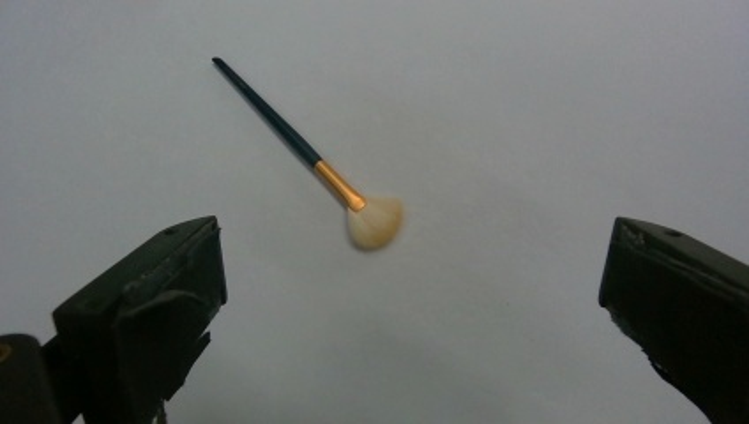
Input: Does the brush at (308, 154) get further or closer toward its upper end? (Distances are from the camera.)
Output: Further.
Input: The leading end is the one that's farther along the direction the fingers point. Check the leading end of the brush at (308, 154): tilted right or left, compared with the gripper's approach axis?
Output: Left.
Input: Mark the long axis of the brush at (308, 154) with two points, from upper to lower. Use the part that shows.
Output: (214, 57) and (390, 240)
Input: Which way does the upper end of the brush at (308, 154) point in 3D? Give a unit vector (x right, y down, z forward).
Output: [-0.66, -0.68, 0.32]
